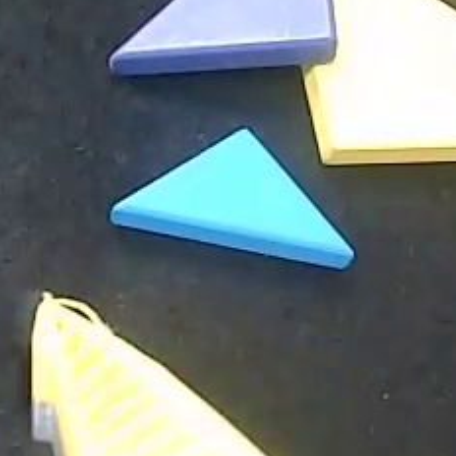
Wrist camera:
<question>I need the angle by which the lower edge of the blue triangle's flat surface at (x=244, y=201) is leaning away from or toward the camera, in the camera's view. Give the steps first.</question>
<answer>Normal (right, down, forward): [0.20, -0.35, -0.92]
Result: toward by 23°</answer>
